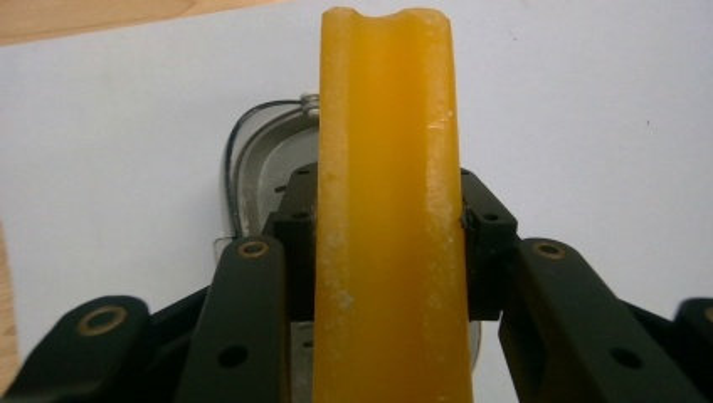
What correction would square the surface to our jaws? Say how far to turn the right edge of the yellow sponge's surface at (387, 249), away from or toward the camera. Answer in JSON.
{"turn": "toward", "degrees": 1}
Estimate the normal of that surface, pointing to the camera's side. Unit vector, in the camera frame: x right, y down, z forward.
[0.02, -0.22, -0.98]
